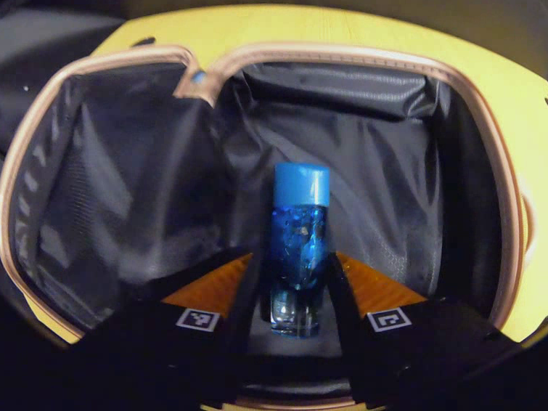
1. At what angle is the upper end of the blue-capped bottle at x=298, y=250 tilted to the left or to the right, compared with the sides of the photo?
right by 3 degrees
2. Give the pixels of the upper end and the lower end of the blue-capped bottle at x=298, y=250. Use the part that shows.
x=302, y=163 and x=293, y=336
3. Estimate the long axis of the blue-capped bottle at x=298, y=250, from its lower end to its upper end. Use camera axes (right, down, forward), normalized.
x=0.06, y=-1.00, z=0.08
